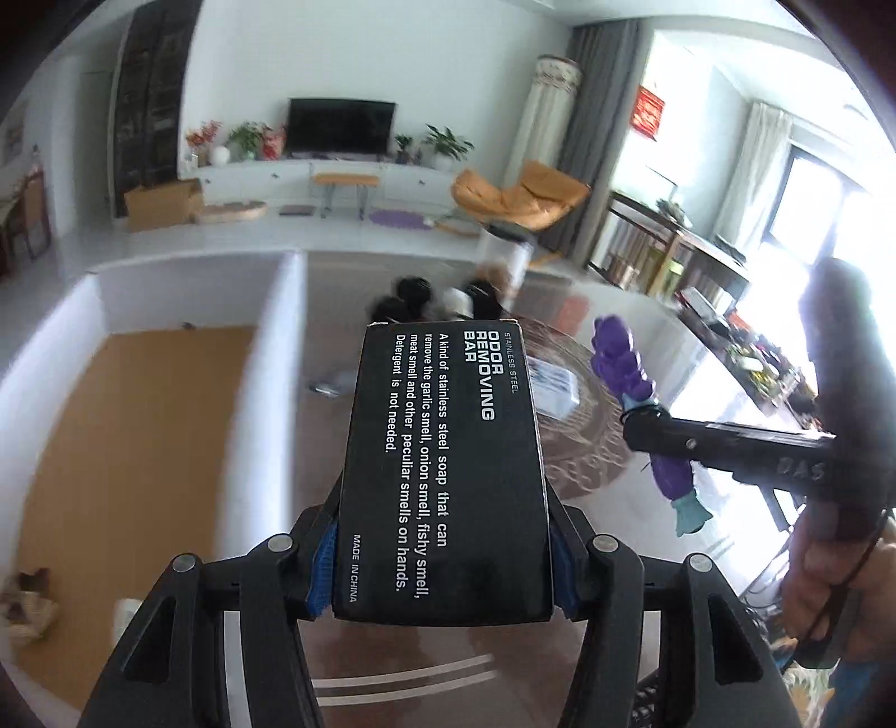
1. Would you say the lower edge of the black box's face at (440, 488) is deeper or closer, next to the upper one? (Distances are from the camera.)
Closer.
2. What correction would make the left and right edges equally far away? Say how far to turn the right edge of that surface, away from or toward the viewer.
Turn it away from the viewer by 1 degree.
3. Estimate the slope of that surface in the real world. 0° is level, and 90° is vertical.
19 degrees.
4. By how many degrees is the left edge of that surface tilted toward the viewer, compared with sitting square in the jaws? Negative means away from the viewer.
-2
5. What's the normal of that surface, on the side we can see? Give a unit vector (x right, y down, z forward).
[0.00, -0.59, -0.80]
